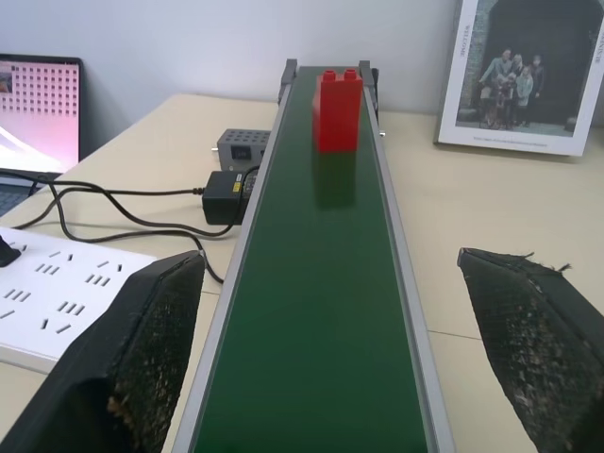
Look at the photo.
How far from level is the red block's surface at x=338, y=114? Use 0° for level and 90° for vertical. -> 90 degrees
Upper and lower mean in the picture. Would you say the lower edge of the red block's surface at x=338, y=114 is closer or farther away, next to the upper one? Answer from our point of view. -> farther away
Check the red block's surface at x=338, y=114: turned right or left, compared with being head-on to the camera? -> right
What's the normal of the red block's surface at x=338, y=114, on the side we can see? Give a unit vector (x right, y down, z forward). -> x=0.07, y=0.61, z=-0.79
